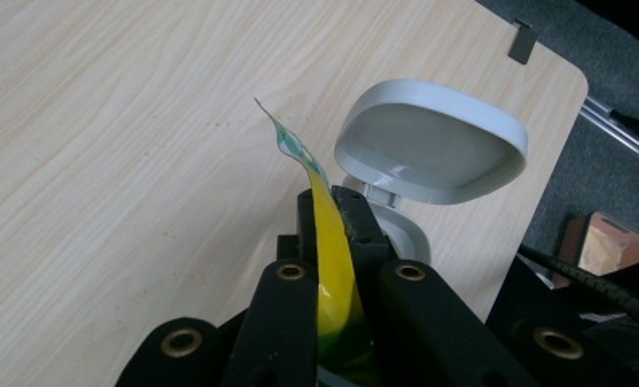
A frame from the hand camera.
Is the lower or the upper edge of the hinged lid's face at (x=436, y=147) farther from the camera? lower
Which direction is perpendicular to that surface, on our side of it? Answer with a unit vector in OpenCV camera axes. (-0.31, 0.89, -0.34)
